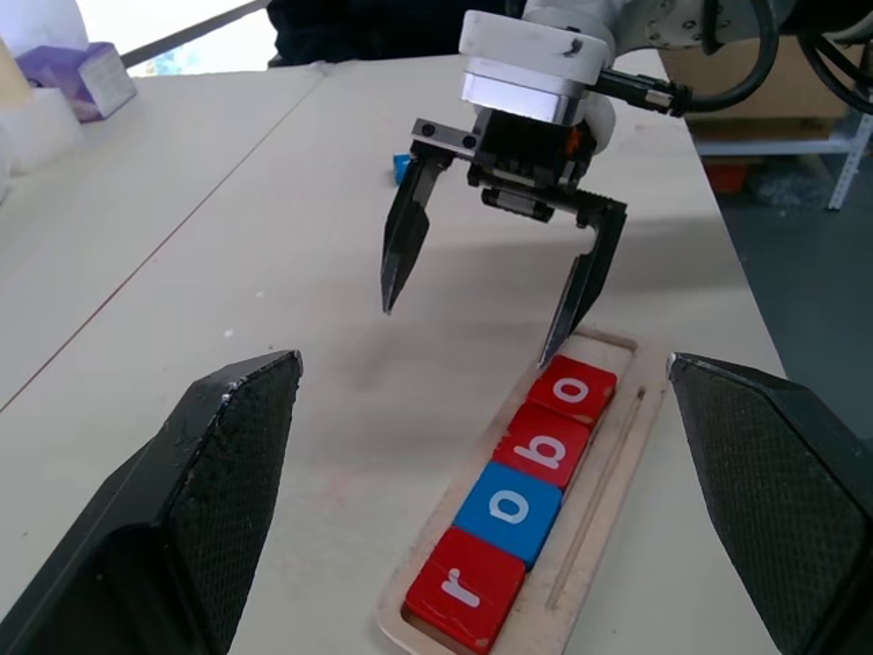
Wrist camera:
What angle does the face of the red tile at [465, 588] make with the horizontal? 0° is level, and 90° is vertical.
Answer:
5 degrees
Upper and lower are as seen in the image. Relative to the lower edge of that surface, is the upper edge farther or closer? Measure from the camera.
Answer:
Farther
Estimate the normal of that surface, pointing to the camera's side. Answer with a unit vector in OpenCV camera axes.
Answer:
x=-0.16, y=-0.75, z=-0.64
